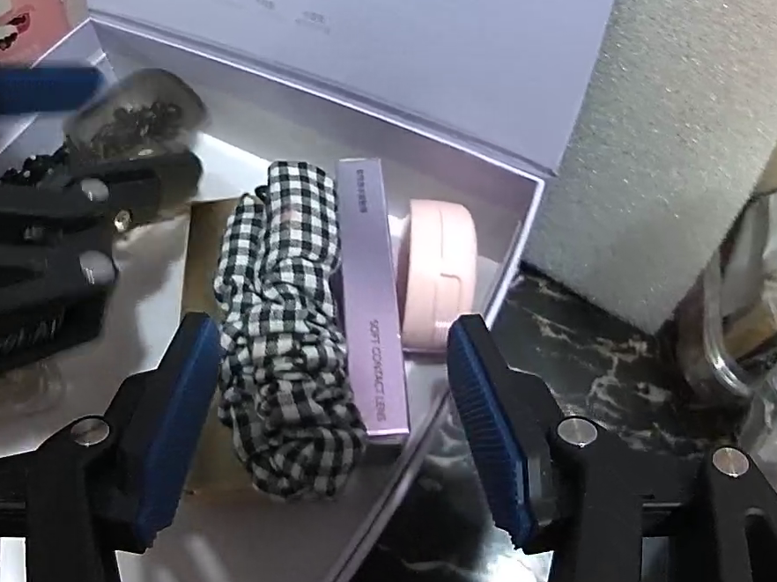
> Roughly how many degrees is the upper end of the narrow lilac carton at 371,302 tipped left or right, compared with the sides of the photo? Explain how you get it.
Ends: upper 358,157; lower 384,445
Result: left by 5°
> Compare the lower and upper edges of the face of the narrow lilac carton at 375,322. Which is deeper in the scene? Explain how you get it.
Normal (right, down, forward): x=0.09, y=-0.44, z=-0.89
Result: upper
